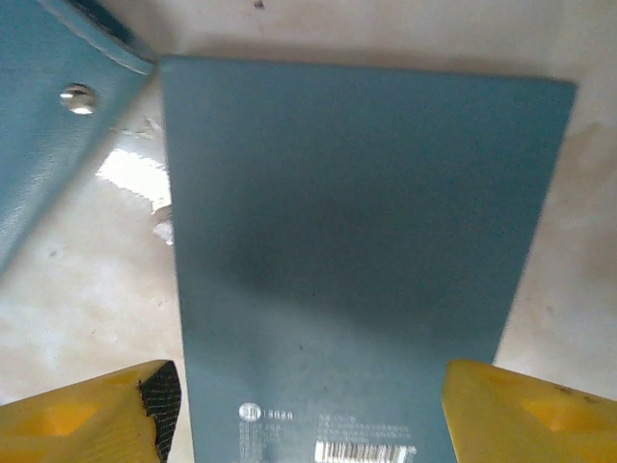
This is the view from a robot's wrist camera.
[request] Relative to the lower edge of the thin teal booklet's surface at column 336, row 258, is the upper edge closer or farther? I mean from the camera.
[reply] closer
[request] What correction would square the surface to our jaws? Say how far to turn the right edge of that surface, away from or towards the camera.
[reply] turn it away from the camera by 2°
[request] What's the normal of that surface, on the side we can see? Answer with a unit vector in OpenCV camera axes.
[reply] x=-0.03, y=0.35, z=-0.94
